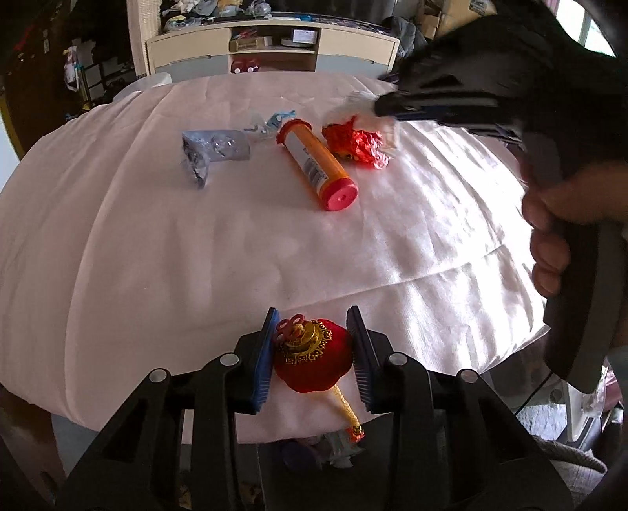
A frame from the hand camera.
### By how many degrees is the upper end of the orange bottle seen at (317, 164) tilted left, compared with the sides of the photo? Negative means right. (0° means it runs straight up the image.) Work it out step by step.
Ends: upper (286, 122); lower (346, 207)
Result: 35

